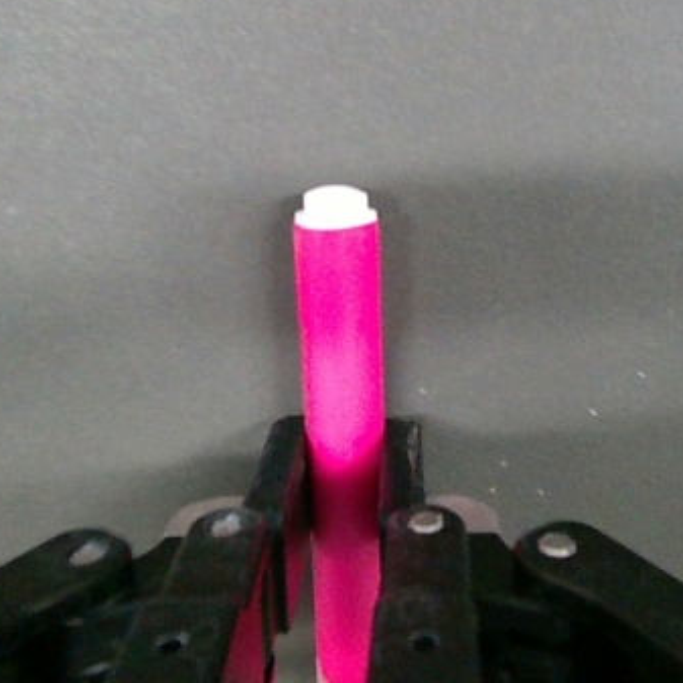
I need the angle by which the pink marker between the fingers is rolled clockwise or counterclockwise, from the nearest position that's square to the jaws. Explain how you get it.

Ends: lower (353,682); upper (335,185)
Axis, upper to lower (right, down, forward): x=0.04, y=0.95, z=0.30
Fingers: x=0.07, y=-0.26, z=0.96
Result: 0 degrees.

